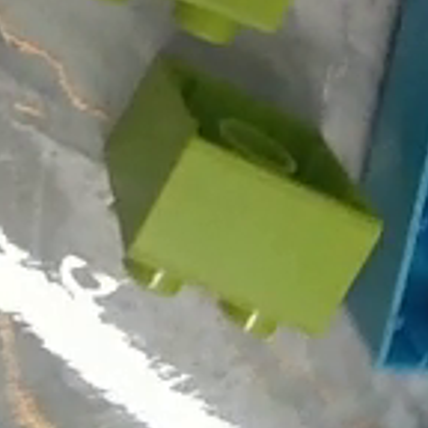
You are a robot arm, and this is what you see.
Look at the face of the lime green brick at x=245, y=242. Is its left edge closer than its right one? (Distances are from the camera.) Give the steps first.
Normal (right, down, forward): x=0.17, y=0.47, z=-0.87
Result: Yes.
